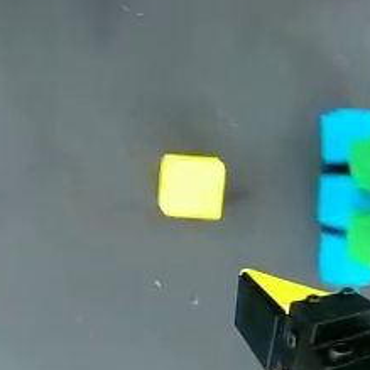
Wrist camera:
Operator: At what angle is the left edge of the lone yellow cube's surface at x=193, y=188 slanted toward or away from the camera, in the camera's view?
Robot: toward by 9°
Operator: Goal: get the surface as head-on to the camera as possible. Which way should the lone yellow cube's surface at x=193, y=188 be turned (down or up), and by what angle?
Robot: turn it up by 4°
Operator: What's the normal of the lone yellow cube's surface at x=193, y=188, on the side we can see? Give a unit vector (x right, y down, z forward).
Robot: x=0.13, y=0.06, z=-0.99
